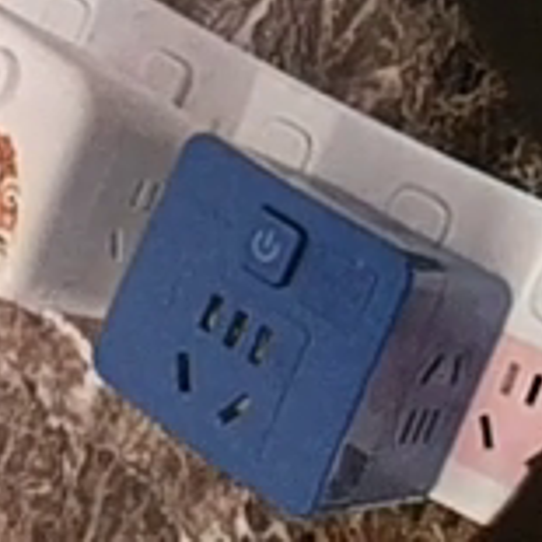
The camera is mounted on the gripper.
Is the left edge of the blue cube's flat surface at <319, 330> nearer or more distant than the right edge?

More distant

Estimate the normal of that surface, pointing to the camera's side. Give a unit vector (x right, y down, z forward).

x=-0.49, y=-0.10, z=-0.86

